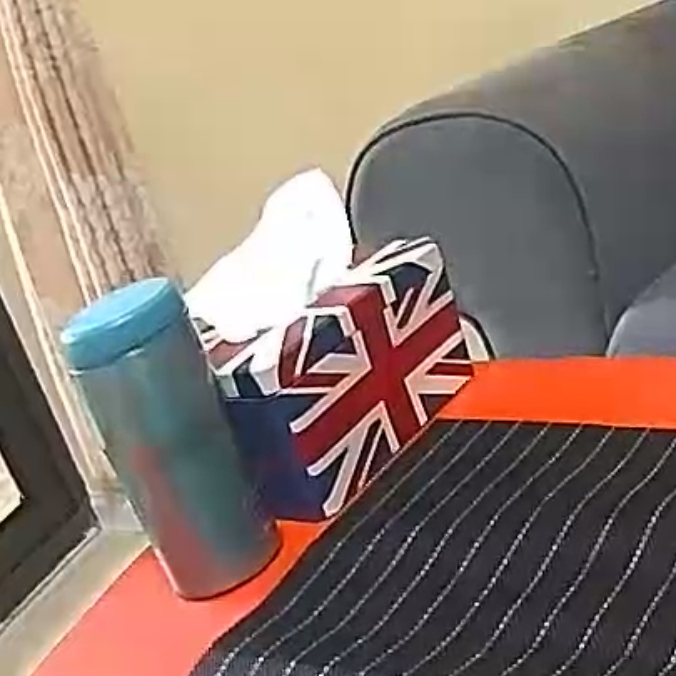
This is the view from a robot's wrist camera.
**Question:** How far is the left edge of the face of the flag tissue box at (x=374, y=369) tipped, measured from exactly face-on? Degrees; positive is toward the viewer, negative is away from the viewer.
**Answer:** 50

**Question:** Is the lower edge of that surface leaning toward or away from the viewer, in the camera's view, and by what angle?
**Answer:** 0 degrees

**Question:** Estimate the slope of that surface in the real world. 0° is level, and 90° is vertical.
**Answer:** 90 degrees

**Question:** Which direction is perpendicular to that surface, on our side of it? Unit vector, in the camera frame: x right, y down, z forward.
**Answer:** [0.75, -0.02, -0.67]

